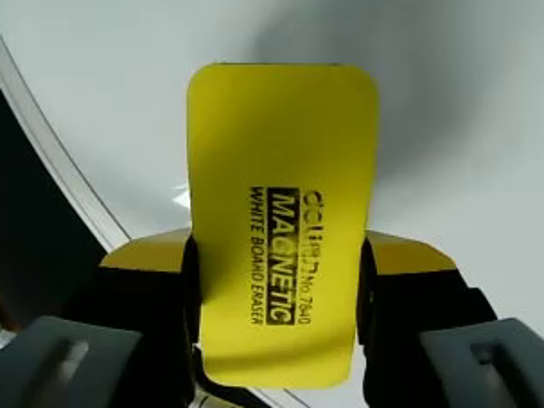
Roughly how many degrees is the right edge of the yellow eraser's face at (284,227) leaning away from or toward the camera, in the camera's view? Away by 2°.
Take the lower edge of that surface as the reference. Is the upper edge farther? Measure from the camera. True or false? False.
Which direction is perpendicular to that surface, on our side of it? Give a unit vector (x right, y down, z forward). (0.00, 0.32, -0.95)
